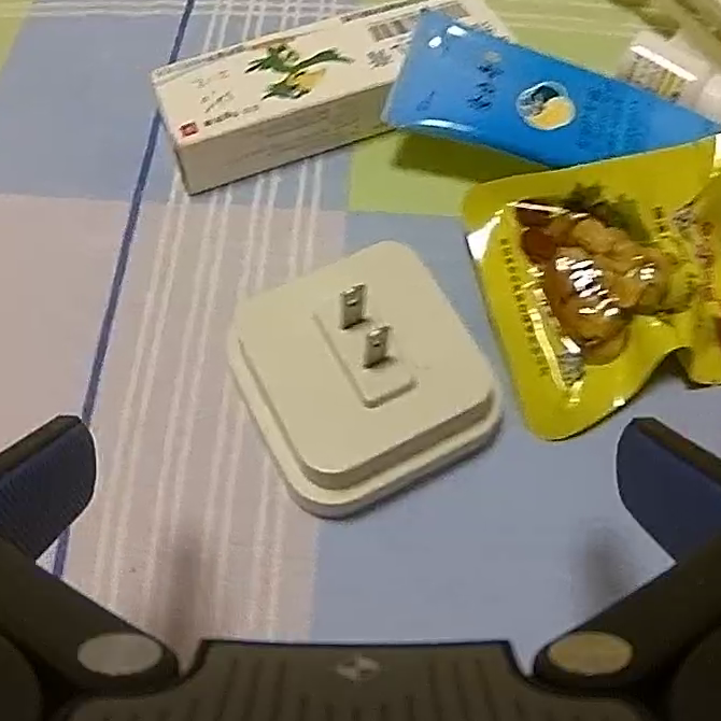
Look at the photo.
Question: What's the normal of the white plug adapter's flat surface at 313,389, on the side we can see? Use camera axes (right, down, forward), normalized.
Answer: x=0.02, y=-0.39, z=-0.92

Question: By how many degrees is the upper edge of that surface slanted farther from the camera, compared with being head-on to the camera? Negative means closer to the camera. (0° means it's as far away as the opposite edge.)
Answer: 21

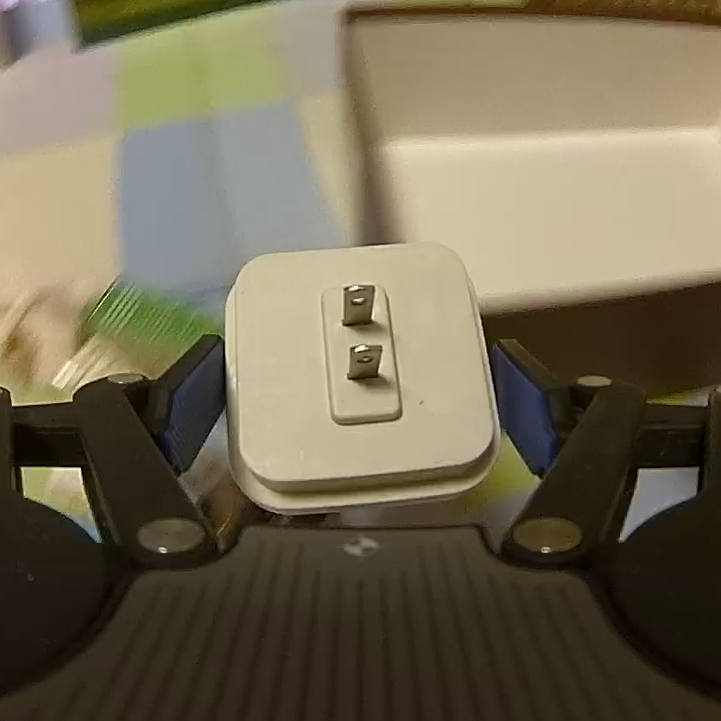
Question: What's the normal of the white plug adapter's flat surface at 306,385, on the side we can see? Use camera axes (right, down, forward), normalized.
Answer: x=0.02, y=-0.42, z=-0.91

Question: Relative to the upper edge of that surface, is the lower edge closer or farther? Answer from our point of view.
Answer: Closer.

